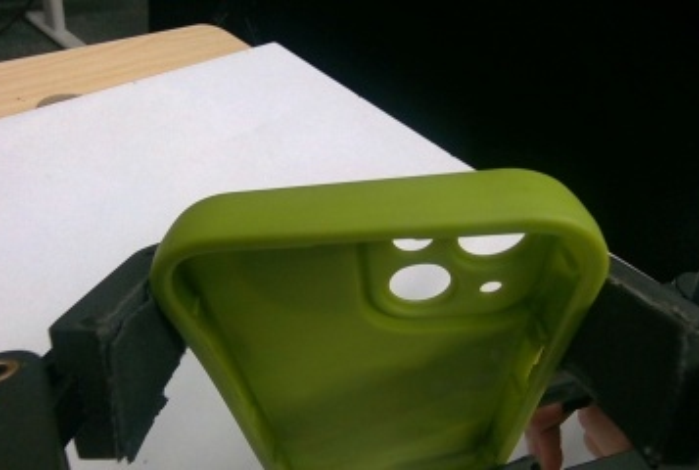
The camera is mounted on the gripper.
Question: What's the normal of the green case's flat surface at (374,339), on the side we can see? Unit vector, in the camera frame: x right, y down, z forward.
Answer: [0.05, 0.62, -0.78]

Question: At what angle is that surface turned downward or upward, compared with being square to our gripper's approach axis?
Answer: Down by 21°

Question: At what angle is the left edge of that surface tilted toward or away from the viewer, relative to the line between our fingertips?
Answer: Toward by 1°

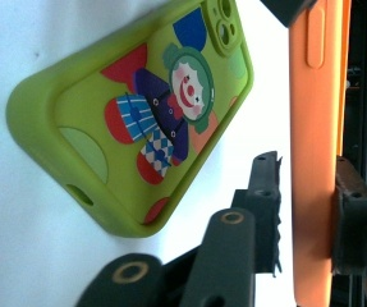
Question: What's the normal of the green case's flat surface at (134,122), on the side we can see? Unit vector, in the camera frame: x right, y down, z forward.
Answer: [0.80, 0.03, -0.59]

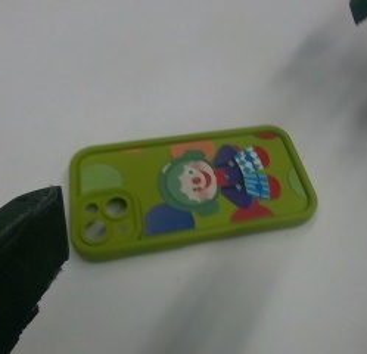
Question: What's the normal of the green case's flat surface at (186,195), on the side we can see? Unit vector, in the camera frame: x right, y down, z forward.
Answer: [0.03, -0.53, -0.85]

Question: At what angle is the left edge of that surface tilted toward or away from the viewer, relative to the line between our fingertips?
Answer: Toward by 4°

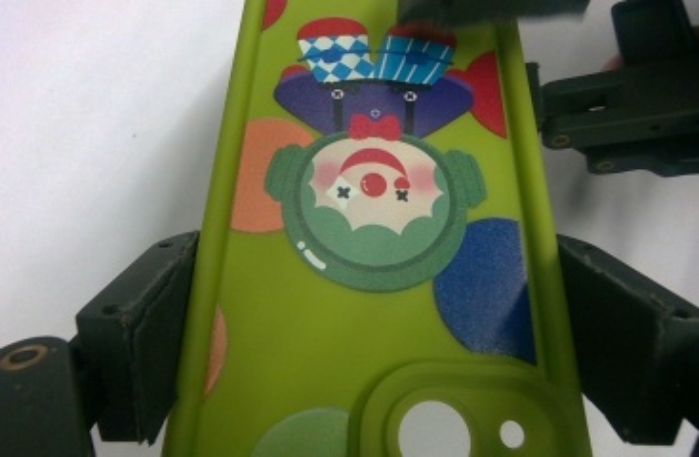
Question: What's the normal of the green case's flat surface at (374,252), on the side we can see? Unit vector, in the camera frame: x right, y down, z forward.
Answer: [0.02, -0.34, -0.94]

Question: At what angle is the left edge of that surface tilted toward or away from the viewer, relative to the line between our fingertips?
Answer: Away by 1°

